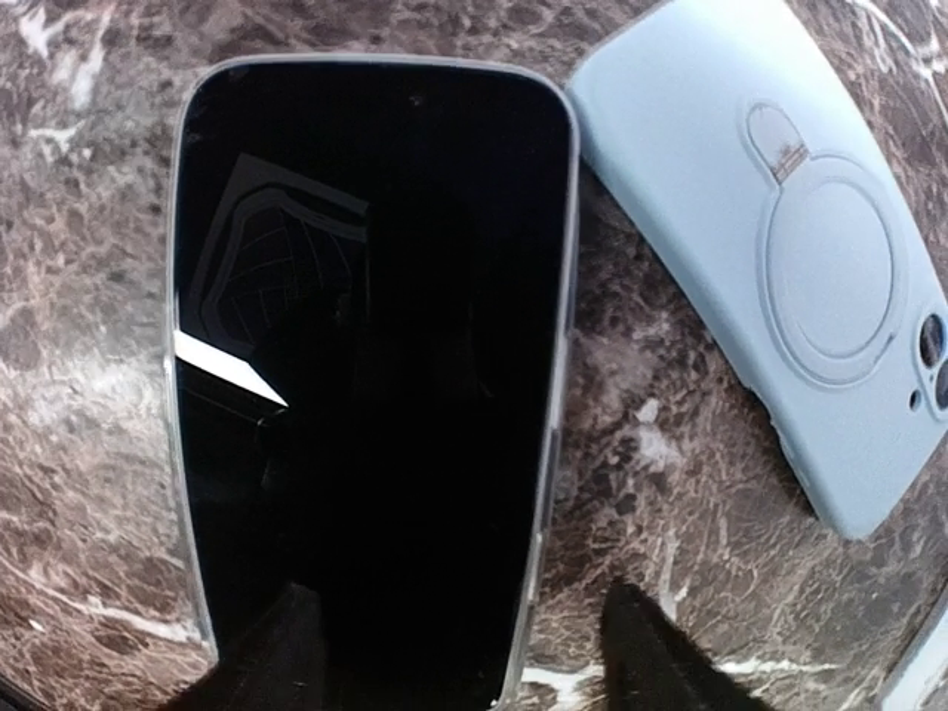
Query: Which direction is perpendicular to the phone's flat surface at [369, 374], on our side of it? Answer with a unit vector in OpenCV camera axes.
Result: [0.12, 0.17, -0.98]
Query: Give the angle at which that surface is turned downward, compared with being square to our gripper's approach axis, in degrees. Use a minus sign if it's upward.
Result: -15
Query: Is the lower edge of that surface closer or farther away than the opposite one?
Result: farther away
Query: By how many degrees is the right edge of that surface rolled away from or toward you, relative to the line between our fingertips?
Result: away by 6°
